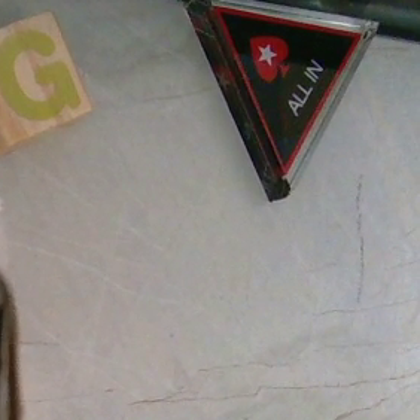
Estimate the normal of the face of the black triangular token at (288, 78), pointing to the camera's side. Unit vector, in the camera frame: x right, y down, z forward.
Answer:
x=0.61, y=-0.17, z=-0.77
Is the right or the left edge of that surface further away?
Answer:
right
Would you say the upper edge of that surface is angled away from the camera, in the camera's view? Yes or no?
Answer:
yes
